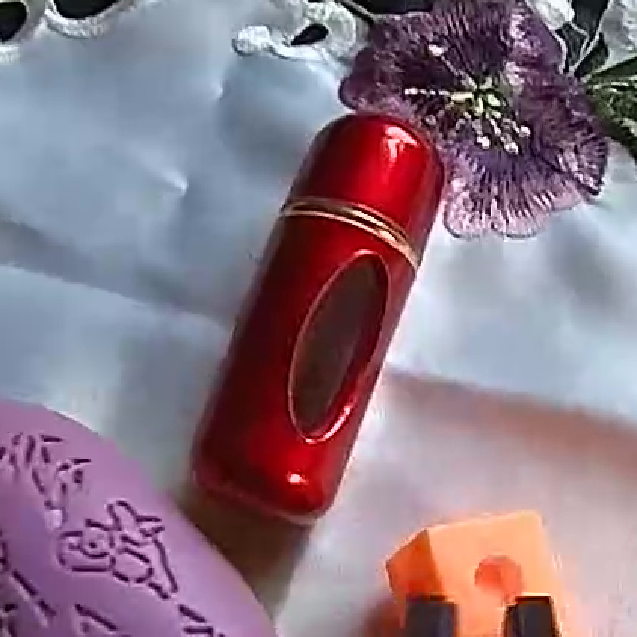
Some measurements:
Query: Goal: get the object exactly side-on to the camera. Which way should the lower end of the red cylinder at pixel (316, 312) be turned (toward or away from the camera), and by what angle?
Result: turn it away from the camera by 18 degrees
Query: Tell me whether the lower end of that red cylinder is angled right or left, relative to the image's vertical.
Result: left
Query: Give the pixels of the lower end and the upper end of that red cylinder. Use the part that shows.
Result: (246, 507) and (391, 120)
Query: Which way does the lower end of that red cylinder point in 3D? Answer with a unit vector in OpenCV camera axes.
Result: [-0.33, 0.90, -0.29]
